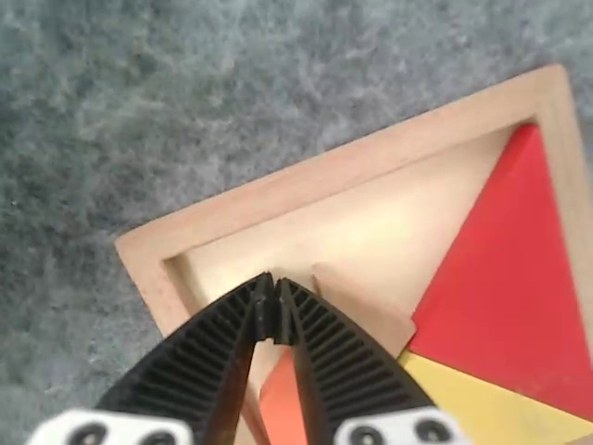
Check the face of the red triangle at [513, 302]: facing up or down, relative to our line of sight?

Down.

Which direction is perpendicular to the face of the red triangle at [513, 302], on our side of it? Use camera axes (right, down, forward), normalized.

[0.05, 0.22, -0.97]

